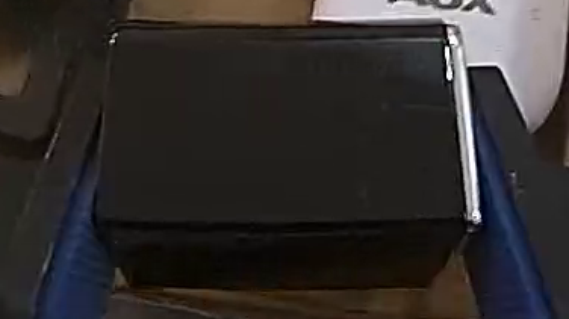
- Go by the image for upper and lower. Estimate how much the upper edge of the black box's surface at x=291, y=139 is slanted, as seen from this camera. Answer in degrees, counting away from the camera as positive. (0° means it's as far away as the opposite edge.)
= 24
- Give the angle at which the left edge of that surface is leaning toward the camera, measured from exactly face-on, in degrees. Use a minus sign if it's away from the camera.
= -2
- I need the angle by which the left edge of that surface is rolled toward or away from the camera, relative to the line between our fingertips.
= 3 degrees away from the camera
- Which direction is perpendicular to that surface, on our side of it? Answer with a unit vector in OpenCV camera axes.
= x=-0.04, y=-0.39, z=-0.92
